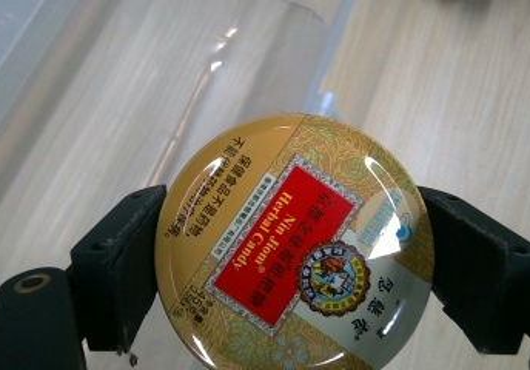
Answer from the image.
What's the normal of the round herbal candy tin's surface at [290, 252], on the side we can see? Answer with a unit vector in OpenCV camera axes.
[0.02, -0.10, -1.00]

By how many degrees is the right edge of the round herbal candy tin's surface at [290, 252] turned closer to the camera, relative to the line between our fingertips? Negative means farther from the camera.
0

